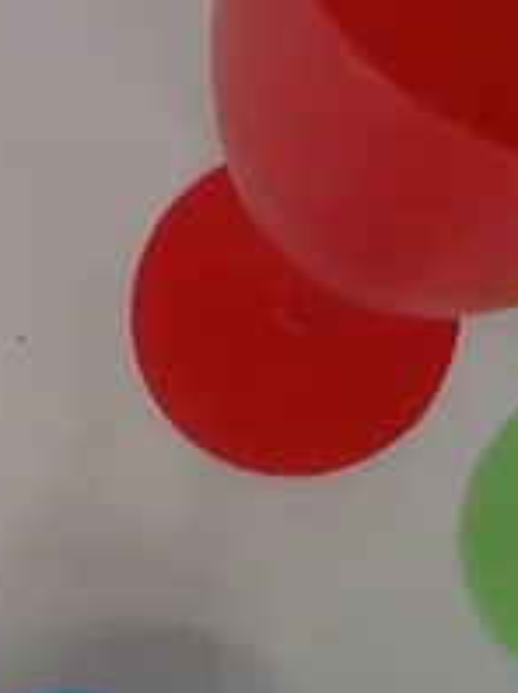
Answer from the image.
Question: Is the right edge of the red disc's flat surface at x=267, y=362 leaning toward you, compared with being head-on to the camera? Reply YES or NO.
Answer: NO

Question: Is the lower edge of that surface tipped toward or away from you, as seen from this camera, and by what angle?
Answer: Toward me by 15°.

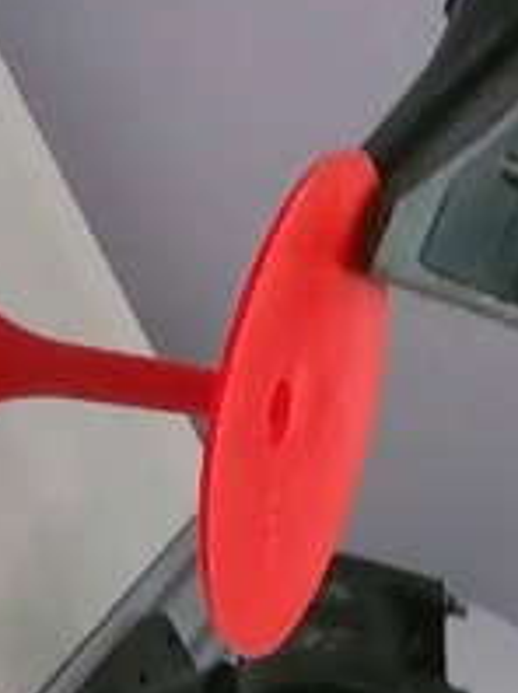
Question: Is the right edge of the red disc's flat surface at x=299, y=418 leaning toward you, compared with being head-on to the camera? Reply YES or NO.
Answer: NO

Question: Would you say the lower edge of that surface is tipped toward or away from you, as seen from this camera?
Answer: Away from me.

